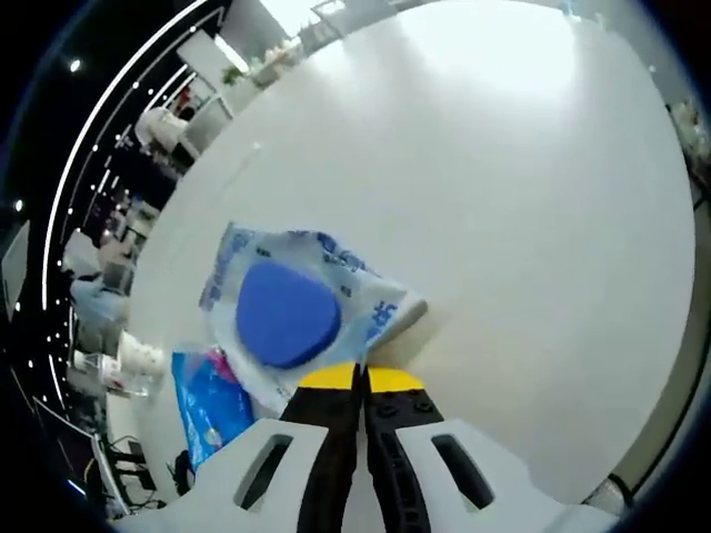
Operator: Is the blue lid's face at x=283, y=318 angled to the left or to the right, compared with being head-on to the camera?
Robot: To the left
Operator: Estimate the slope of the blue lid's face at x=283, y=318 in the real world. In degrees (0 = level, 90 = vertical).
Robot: 2°
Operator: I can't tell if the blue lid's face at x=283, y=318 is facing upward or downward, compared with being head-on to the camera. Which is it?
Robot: Upward
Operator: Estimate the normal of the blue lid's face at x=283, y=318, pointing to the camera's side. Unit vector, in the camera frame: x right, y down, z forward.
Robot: (-0.43, -0.41, -0.80)
